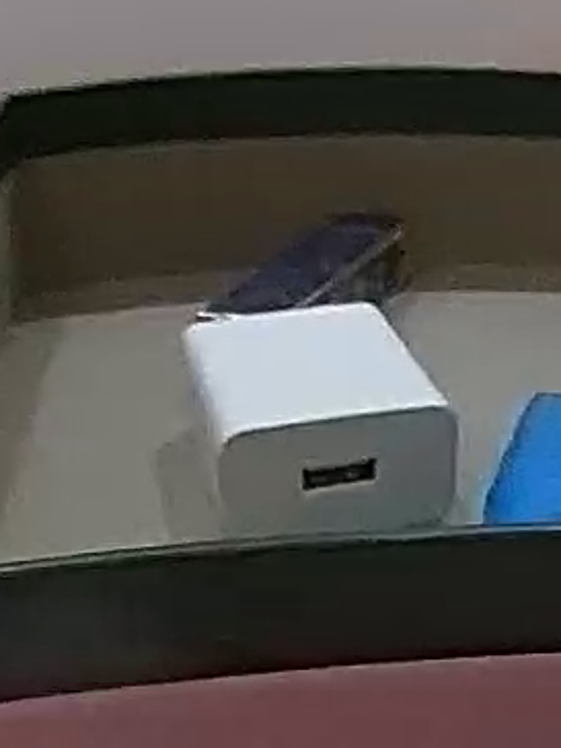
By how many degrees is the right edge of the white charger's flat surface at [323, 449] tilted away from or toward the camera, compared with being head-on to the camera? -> Away from the camera by 11 degrees
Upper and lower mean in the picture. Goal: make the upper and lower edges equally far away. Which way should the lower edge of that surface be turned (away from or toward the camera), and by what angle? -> Turn it toward the camera by 15 degrees
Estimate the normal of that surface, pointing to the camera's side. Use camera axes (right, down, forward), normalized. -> (0.15, 0.19, -0.97)
